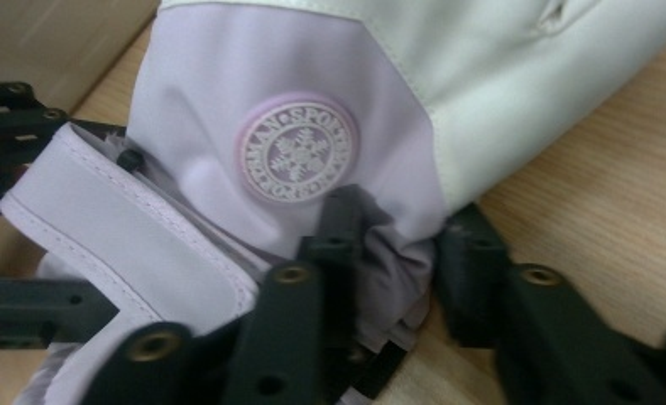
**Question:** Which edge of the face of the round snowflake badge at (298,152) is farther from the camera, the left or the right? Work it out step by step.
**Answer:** Normal (right, down, forward): [-0.07, 0.41, -0.91]
Result: The left edge

